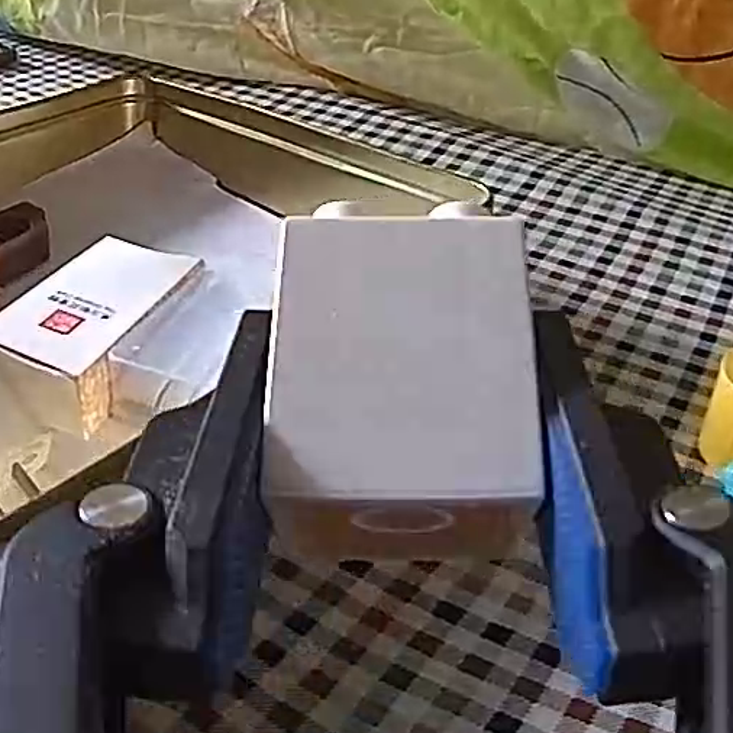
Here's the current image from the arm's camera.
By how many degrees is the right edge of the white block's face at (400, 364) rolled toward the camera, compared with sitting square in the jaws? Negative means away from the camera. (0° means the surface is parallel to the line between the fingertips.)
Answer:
1
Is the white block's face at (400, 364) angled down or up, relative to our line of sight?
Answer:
Up
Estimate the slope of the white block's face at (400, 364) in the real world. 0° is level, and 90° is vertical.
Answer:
31 degrees
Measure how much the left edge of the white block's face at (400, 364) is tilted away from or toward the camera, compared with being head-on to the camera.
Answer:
Away by 1 degree
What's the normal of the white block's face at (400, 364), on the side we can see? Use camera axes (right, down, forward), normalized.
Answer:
[-0.04, -0.38, -0.93]
